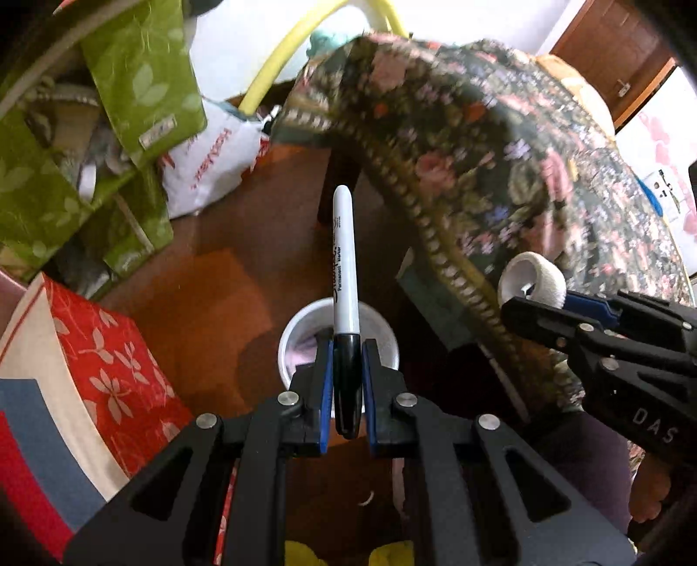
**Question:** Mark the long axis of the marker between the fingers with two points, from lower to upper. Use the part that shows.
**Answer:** (x=350, y=438) and (x=341, y=185)

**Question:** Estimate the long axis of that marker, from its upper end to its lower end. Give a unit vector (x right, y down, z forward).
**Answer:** (0.04, 0.93, -0.36)

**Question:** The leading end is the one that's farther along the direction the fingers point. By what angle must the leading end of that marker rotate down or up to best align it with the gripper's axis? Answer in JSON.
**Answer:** {"turn": "down", "degrees": 53}

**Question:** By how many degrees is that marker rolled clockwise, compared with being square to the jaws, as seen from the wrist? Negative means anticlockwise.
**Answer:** -3

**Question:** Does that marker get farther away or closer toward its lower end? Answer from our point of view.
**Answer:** closer

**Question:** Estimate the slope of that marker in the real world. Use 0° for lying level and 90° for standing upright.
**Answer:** 1°

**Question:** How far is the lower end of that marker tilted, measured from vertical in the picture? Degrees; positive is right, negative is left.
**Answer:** 2

